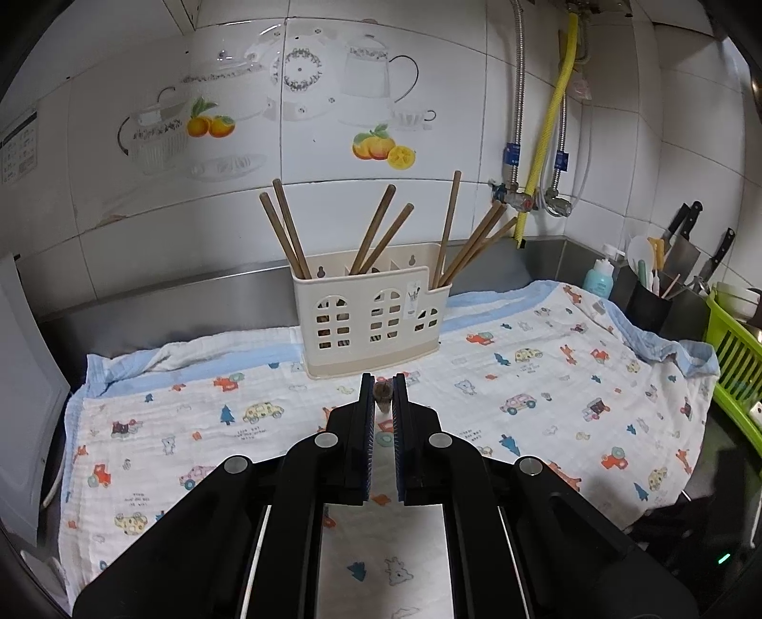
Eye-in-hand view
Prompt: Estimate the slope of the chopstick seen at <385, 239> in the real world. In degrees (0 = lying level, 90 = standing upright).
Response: 59 degrees.

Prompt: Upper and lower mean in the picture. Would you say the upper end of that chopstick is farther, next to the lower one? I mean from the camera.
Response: Nope.

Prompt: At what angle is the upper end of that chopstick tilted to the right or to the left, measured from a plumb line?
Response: 29 degrees to the right.

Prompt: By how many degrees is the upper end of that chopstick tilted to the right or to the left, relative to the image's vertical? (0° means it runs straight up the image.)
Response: 36 degrees to the right.

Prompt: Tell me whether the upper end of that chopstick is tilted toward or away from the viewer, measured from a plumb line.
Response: Toward the viewer.

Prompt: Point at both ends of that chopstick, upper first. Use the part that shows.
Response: <411, 204> and <360, 276>

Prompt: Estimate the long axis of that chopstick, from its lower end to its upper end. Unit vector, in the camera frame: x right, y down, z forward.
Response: x=0.51, y=-0.62, z=-0.60

